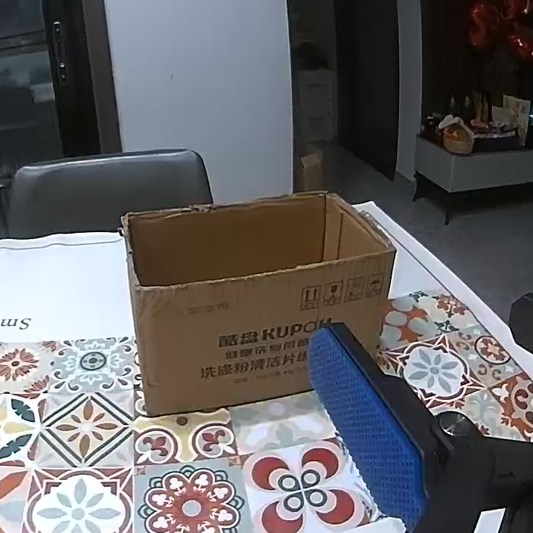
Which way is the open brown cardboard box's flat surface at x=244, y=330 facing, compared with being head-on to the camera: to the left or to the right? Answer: To the right.
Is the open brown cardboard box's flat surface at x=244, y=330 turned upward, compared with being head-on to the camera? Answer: No.
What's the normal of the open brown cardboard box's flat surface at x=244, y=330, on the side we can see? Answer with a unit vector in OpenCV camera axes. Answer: [0.30, 0.51, -0.81]
